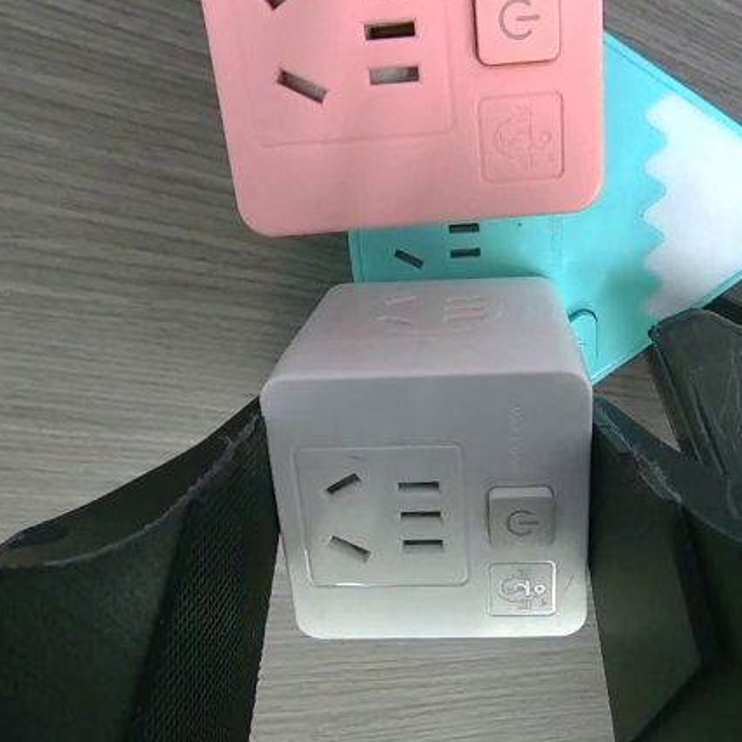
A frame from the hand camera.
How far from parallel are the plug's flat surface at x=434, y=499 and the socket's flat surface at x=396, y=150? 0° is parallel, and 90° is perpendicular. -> 3 deg
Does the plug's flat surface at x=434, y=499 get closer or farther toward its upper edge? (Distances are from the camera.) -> closer
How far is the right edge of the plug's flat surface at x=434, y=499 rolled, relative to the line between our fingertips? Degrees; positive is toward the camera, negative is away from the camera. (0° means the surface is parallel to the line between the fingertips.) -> 2
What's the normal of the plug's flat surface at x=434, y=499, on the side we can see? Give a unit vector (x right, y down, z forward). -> [-0.13, 0.35, -0.93]
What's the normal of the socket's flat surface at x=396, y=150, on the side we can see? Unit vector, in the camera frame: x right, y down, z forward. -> [-0.10, 0.40, -0.91]
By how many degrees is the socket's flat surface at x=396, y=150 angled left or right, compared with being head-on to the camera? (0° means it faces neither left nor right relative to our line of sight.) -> left by 4 deg
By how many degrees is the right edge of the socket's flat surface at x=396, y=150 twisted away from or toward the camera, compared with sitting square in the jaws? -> 0 deg
